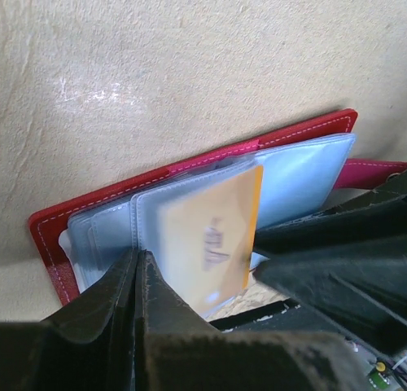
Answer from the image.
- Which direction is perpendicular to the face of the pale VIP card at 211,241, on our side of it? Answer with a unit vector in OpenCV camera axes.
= (0.51, 0.52, -0.69)
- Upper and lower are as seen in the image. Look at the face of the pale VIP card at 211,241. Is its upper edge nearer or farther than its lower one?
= nearer
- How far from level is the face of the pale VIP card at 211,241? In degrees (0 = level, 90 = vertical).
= 5 degrees
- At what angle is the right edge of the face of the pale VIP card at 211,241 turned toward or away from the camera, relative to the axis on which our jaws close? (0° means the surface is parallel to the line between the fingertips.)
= away from the camera by 24 degrees
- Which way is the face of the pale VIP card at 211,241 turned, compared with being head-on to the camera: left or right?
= right
